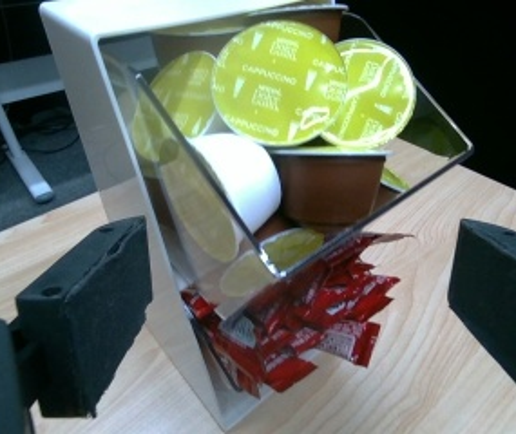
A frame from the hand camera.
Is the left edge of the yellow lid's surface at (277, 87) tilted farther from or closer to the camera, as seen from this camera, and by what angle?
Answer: 1 degree farther from the camera
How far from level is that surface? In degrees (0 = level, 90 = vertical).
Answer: 39 degrees
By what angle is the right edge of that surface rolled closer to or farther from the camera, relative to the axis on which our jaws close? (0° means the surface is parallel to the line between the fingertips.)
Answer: 3 degrees closer to the camera
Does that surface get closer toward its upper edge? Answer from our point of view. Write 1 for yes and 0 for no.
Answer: 0
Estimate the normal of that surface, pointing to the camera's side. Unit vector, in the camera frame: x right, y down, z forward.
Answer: x=-0.07, y=-0.17, z=-0.98
